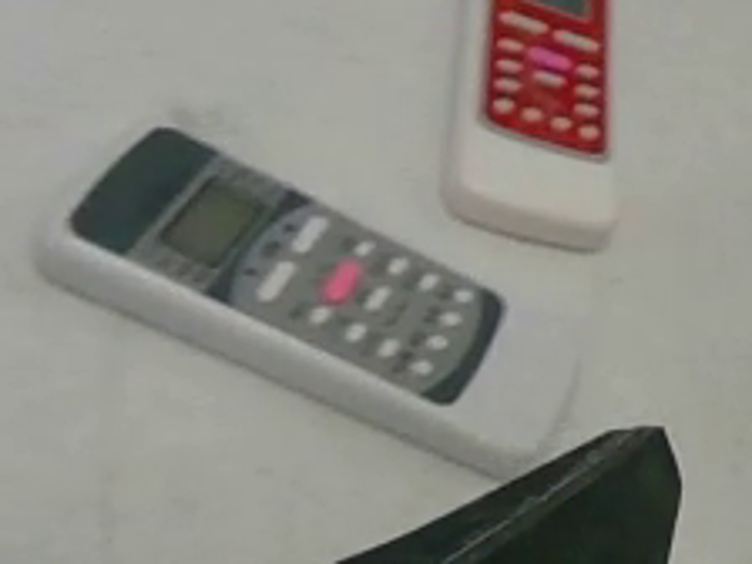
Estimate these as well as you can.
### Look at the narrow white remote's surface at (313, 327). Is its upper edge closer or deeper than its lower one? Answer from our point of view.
Deeper.

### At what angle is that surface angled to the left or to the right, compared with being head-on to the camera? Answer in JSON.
{"direction": "right", "degrees": 16}

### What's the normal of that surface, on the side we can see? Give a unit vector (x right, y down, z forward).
x=0.28, y=-0.53, z=-0.80

